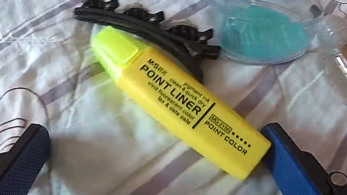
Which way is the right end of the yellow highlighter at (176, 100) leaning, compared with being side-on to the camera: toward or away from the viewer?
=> Toward.
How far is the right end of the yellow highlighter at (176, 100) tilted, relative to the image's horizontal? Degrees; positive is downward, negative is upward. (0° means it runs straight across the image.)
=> 39
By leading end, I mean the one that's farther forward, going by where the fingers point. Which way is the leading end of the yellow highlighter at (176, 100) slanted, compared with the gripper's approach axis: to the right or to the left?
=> Left.
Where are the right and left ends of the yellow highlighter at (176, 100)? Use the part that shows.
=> (256, 164) and (97, 33)
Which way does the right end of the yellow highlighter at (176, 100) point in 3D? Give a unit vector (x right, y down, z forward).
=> x=0.74, y=0.62, z=-0.26
